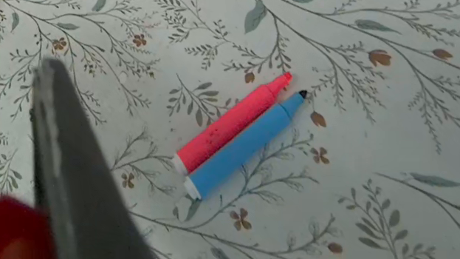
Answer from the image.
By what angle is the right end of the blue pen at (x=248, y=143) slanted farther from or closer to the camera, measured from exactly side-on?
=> 14° farther.
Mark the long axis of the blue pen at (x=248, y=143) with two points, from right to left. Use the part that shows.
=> (x=307, y=92) and (x=188, y=194)
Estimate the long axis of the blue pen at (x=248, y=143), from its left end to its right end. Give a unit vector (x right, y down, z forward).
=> (0.77, -0.60, 0.23)
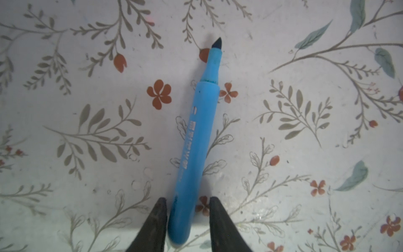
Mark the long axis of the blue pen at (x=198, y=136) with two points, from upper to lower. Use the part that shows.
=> (x=218, y=37) and (x=175, y=245)
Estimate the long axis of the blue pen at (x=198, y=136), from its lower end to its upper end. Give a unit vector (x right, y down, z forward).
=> (0.22, -0.98, -0.04)
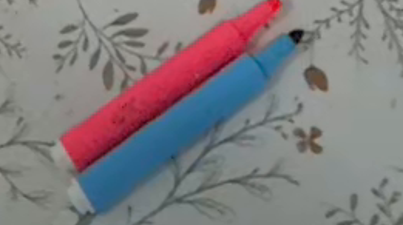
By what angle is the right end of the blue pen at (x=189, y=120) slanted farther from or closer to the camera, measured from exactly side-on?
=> 8° farther.
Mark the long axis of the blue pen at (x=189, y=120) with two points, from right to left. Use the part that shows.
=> (x=303, y=36) and (x=77, y=203)
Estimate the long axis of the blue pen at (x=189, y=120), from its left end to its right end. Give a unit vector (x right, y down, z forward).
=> (0.80, -0.58, 0.15)
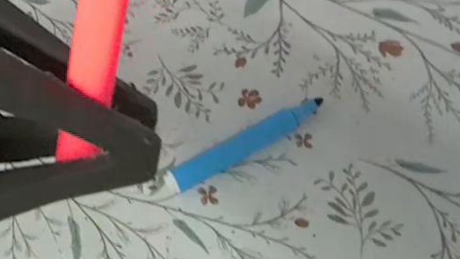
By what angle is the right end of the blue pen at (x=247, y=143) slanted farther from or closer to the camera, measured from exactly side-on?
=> 16° farther.
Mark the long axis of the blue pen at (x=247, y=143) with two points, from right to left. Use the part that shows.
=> (x=323, y=102) and (x=175, y=182)
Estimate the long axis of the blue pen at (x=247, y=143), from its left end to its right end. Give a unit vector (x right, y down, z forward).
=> (0.84, -0.47, 0.26)
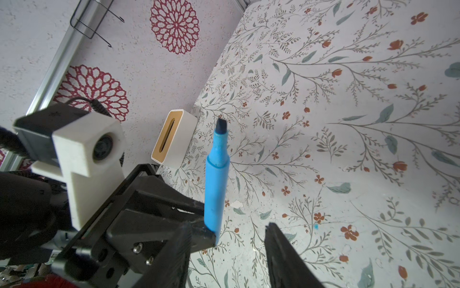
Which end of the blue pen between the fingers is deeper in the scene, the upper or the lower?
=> Lower.
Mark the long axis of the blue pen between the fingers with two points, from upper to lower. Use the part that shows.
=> (x=221, y=118) and (x=210, y=243)
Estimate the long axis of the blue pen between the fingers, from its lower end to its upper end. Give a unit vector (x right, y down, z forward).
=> (0.11, -0.82, -0.56)
